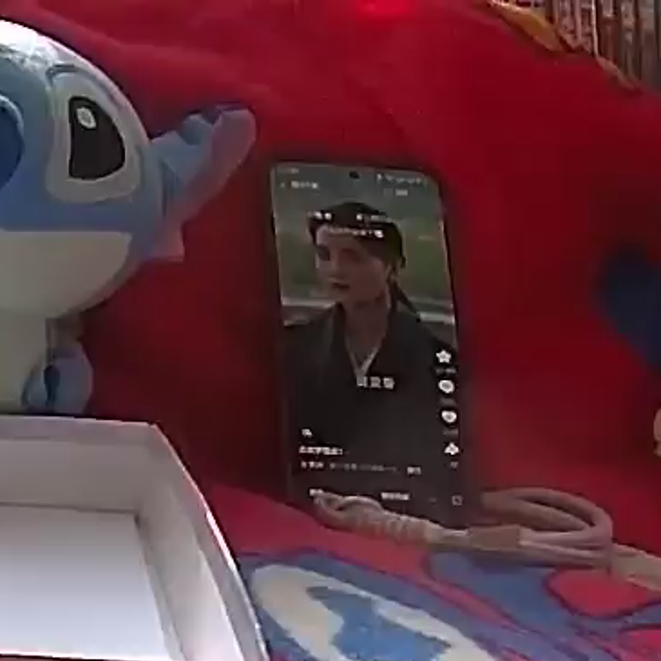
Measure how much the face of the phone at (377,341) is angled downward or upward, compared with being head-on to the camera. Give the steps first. Normal (right, down, forward): [0.17, -0.37, -0.91]
Result: 22° up
